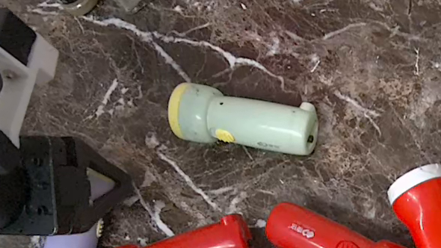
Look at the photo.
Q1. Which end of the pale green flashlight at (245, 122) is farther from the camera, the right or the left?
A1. the left end

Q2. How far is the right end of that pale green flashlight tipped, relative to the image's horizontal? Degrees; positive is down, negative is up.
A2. 11

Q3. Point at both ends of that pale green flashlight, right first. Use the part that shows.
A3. (316, 136) and (168, 107)

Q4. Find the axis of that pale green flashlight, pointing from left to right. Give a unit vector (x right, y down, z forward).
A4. (0.88, 0.13, -0.45)

